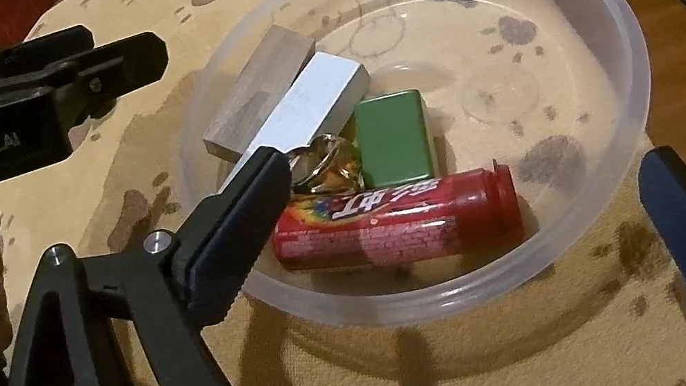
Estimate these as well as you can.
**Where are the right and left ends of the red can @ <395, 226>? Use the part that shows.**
<517, 200> and <272, 241>

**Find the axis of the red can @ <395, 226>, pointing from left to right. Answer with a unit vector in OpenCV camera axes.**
x=0.90, y=-0.18, z=-0.39

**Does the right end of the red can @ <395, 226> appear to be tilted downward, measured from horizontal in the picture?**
No

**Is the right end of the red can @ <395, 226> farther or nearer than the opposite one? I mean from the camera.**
Nearer

